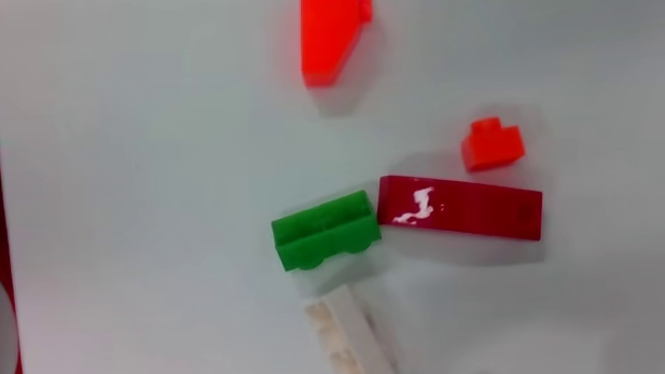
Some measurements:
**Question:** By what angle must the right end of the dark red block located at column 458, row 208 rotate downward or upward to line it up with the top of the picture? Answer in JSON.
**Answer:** {"turn": "up", "degrees": 7}

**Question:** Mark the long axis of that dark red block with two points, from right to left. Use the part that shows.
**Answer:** column 541, row 218 and column 379, row 199

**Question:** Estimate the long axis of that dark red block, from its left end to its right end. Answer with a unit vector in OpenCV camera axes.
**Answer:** x=0.99, y=0.11, z=-0.01

